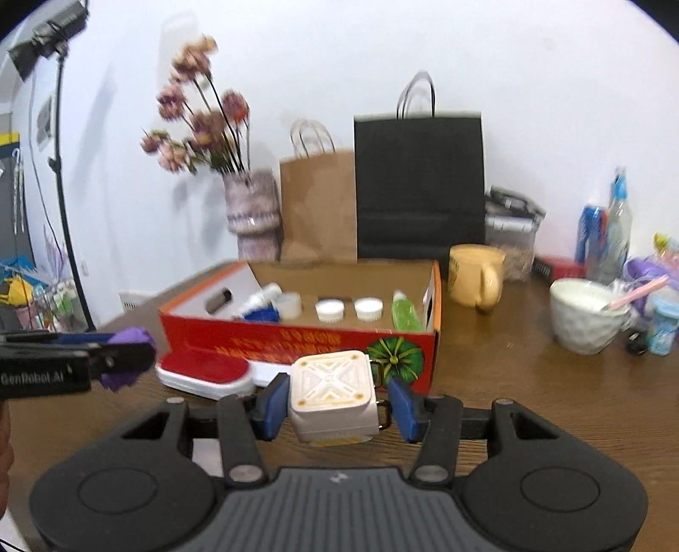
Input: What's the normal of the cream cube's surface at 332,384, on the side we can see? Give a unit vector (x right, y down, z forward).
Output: x=-0.03, y=-0.92, z=-0.39
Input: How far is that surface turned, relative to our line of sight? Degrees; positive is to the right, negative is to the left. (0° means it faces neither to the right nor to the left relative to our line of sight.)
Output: -4
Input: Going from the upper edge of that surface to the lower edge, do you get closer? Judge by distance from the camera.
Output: Yes.
